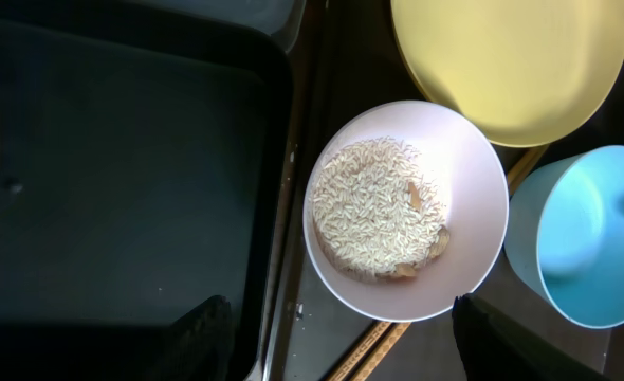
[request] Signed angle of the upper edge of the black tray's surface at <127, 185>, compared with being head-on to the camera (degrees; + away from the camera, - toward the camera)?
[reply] -3
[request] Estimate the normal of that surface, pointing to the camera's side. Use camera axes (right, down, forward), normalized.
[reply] (0.16, 0.06, -0.99)
